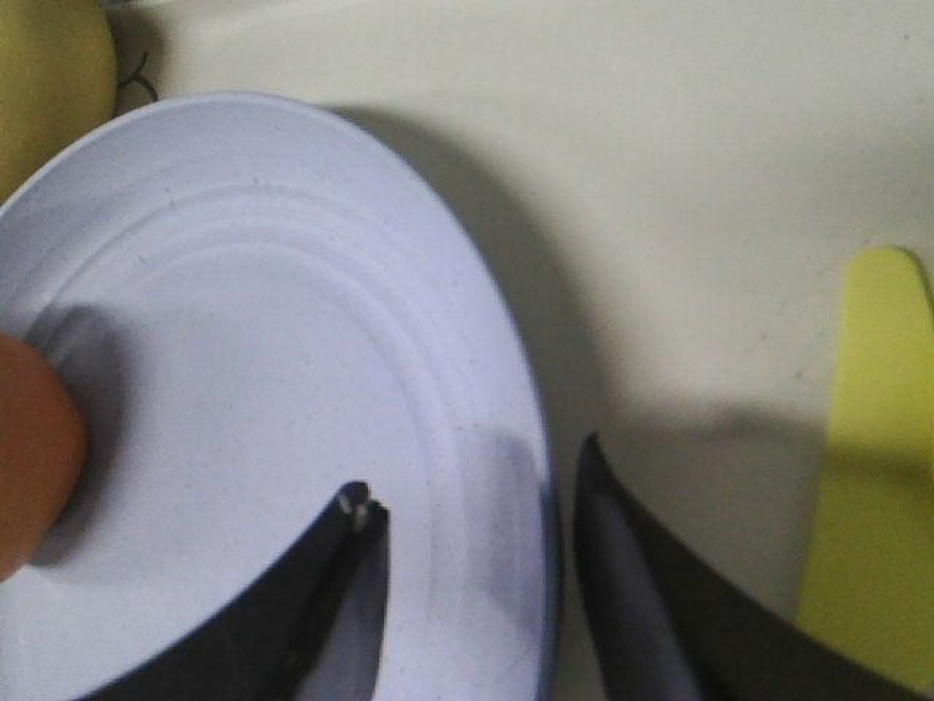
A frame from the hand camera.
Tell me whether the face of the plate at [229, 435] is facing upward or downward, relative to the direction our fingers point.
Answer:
Upward.
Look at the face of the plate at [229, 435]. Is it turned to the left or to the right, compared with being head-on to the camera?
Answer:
To the left.
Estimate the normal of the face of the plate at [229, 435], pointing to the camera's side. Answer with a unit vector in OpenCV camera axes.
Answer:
(-0.45, -0.17, -0.87)
